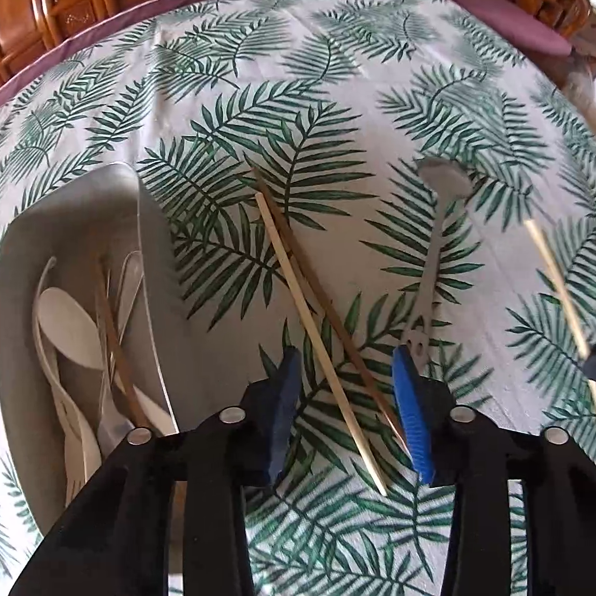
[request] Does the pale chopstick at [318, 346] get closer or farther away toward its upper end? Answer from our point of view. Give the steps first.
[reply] Ends: upper [258, 192]; lower [386, 494]
Axis, lower to upper (right, down, forward): (-0.36, -0.89, 0.28)
Result: Farther away
